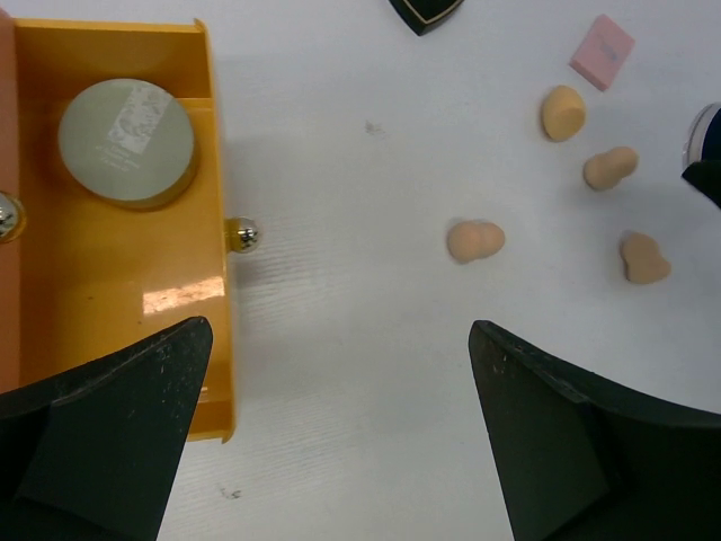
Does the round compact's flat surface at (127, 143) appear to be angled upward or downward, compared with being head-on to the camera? Up.
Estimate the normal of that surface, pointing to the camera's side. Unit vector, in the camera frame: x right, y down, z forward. [0.23, -0.08, -0.97]
